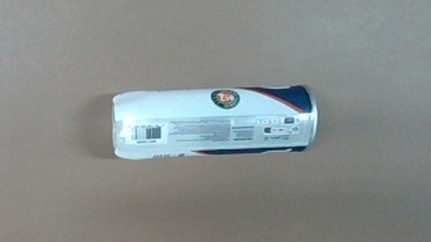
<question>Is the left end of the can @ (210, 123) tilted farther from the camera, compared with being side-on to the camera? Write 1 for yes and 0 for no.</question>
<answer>0</answer>
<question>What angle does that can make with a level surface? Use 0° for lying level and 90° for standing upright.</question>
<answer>1°</answer>
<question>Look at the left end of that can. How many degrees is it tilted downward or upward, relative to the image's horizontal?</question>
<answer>down by 3°</answer>
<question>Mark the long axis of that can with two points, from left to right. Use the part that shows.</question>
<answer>(113, 128) and (317, 117)</answer>
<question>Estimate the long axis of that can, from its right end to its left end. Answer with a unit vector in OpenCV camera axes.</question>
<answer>[-0.97, 0.04, -0.24]</answer>
